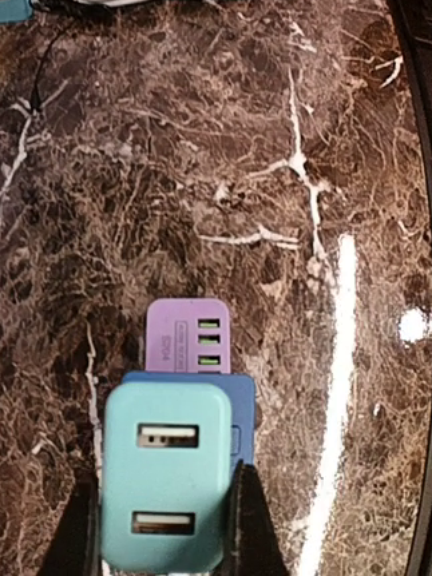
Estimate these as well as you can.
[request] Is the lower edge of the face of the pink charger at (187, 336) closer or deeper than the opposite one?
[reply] closer
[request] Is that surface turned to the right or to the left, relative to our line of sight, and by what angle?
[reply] to the right by 2 degrees
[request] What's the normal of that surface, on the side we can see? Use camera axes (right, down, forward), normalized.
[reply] [0.10, -0.31, -0.95]
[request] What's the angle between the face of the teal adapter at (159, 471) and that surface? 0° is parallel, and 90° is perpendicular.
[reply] 3 degrees
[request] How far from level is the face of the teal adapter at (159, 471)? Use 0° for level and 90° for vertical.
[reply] 2 degrees
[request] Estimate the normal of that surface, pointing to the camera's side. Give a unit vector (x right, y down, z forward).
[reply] [0.10, -0.27, -0.96]
